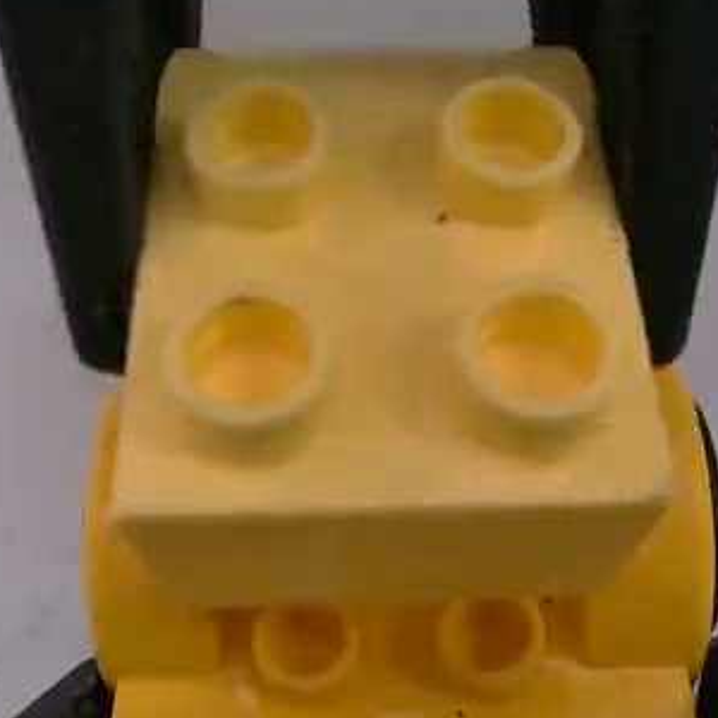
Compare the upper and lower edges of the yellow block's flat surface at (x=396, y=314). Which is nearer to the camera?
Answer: the lower edge
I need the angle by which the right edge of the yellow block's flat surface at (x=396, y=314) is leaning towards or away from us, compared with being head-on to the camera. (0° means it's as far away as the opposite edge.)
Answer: 0 degrees
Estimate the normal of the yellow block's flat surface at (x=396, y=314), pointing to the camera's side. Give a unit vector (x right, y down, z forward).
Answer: x=-0.04, y=-0.42, z=-0.91
